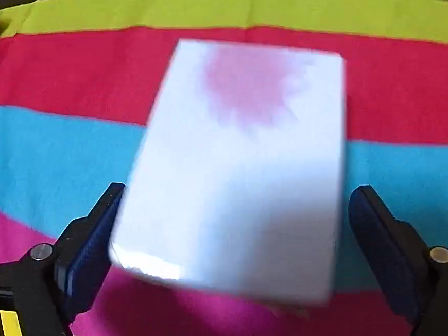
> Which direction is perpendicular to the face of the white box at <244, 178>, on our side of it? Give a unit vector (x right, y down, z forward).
x=-0.11, y=-0.33, z=-0.94
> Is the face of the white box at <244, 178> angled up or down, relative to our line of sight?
up
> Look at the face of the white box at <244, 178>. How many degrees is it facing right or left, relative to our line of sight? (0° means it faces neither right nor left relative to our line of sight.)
left by 3°
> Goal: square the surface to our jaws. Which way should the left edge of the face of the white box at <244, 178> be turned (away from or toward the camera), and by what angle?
turn it toward the camera by 4°
